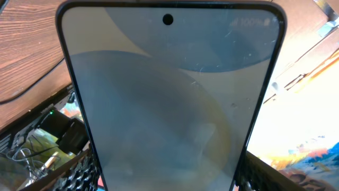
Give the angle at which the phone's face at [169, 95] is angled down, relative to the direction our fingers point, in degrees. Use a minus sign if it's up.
1

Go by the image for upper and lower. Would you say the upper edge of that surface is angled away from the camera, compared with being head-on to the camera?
no

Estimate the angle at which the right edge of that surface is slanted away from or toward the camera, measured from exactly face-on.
3 degrees toward

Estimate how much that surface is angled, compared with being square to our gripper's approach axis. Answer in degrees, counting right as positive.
-2

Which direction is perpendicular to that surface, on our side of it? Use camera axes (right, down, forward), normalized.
(-0.05, 0.46, -0.89)

